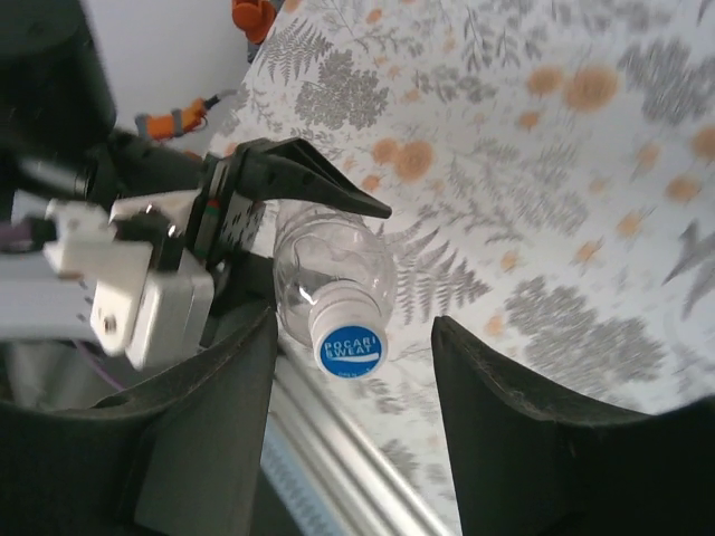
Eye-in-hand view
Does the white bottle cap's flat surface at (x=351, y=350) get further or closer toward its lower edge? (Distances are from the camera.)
further
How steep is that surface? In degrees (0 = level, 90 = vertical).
53 deg
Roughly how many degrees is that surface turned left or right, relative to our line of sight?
right by 7 deg
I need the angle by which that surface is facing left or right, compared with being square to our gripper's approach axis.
right by 8 deg
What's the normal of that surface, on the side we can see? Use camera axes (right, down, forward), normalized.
x=0.12, y=0.35, z=-0.93
